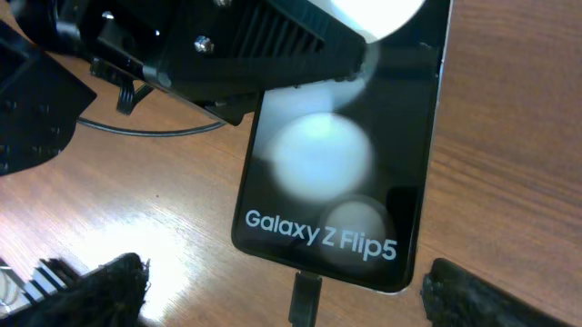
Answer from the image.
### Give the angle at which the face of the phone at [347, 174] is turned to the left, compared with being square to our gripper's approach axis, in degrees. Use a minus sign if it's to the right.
22

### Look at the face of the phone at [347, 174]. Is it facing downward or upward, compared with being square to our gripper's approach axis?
Upward

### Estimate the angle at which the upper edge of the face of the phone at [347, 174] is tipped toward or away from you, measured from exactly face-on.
Away from me by 7°

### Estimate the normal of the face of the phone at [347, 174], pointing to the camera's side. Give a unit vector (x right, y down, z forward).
(-0.32, -0.15, -0.94)

